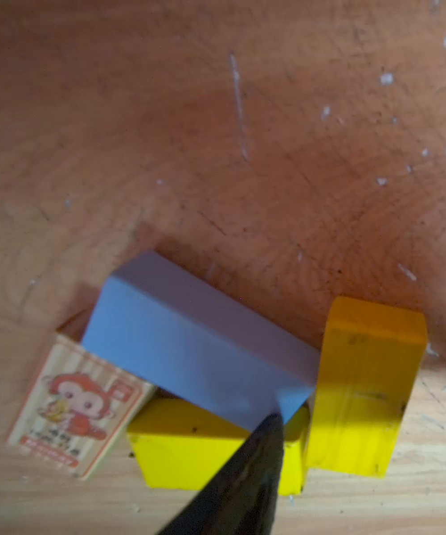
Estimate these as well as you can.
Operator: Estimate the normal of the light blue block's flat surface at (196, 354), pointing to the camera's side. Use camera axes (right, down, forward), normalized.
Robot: x=-0.42, y=0.44, z=-0.79
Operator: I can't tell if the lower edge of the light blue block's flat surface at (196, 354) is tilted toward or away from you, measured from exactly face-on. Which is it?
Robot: away from me
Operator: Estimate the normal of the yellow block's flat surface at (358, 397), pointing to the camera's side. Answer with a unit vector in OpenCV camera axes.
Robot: x=-0.46, y=0.43, z=-0.78
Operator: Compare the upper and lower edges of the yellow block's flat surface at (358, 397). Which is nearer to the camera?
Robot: the upper edge
